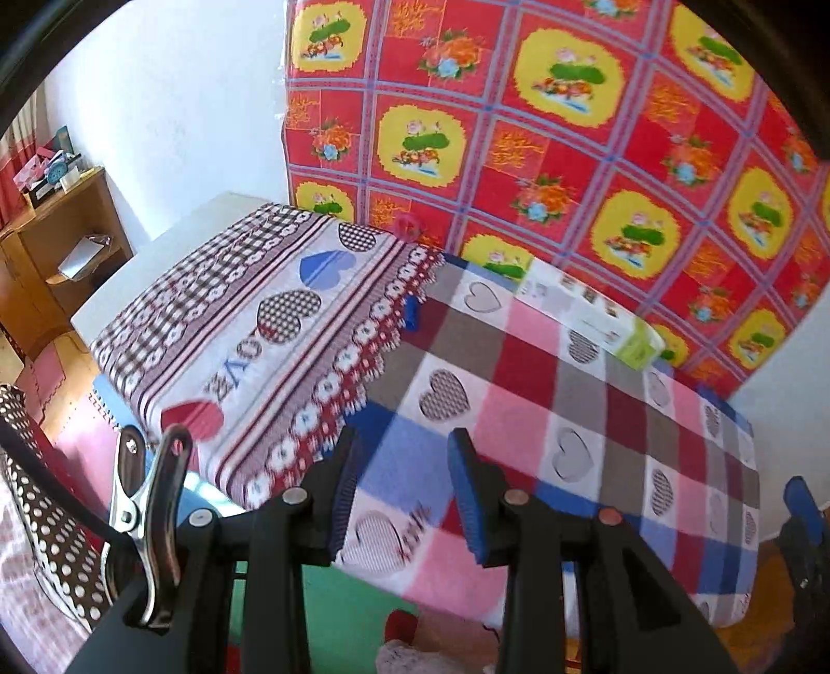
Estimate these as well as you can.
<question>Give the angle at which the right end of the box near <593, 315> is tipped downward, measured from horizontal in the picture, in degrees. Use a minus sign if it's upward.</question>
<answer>32</answer>
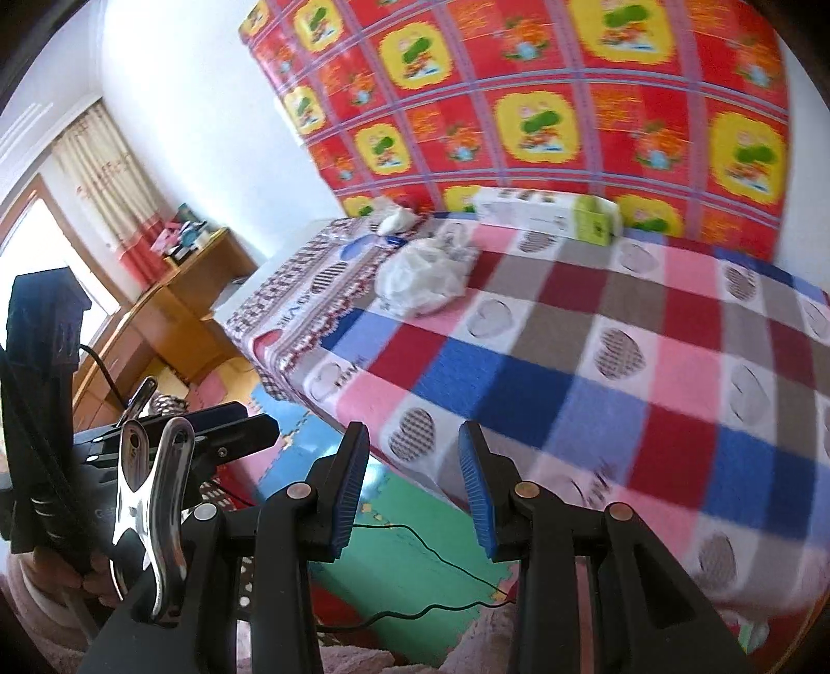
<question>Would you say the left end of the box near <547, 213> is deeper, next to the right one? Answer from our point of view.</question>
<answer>Yes</answer>
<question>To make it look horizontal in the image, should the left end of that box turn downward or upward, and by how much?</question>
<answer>Turn it downward by 10°</answer>
